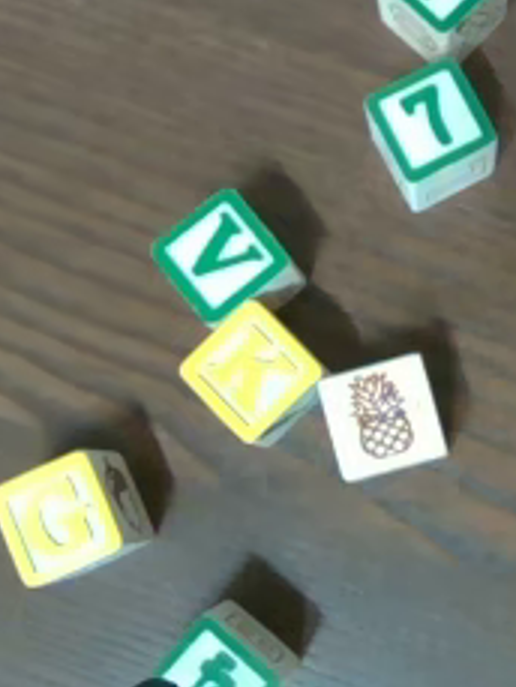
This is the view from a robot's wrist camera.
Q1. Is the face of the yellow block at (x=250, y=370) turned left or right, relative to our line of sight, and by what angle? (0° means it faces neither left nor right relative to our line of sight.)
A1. Left by 12 degrees.

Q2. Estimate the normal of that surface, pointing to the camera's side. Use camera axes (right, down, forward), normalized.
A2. (-0.20, -0.13, -0.97)

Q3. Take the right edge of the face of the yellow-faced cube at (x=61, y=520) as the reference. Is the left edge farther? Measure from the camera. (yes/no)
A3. Yes.

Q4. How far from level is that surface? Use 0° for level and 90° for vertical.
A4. 1 degree.

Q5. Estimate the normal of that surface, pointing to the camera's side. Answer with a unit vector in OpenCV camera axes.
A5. (-0.21, -0.13, -0.97)

